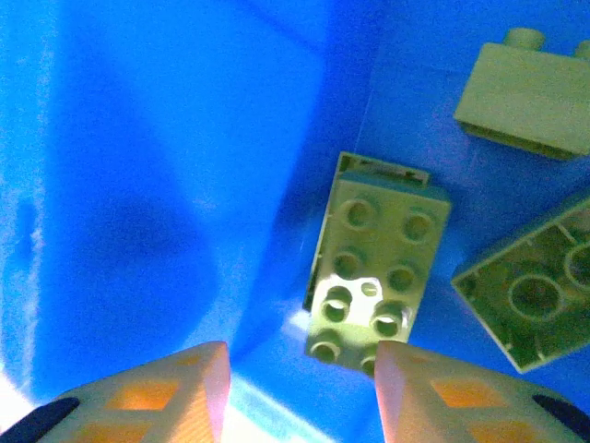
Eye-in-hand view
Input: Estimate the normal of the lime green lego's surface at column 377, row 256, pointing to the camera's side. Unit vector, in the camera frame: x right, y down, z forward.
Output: [-0.30, 0.18, -0.94]
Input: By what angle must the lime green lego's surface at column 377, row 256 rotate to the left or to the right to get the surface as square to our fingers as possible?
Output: Turn it to the right by 18 degrees
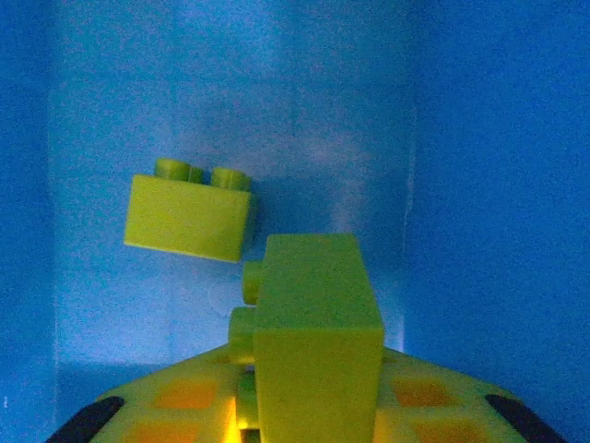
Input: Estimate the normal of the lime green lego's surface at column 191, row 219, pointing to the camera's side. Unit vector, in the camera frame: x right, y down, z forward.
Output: [0.08, 0.11, -0.99]
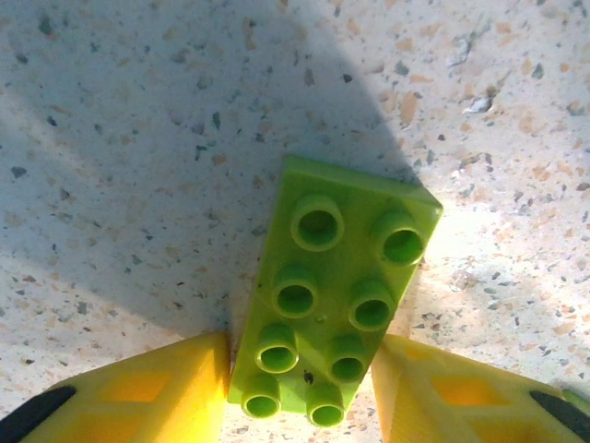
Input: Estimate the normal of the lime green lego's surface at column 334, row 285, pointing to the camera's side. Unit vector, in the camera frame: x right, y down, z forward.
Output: [-0.01, 0.45, -0.89]
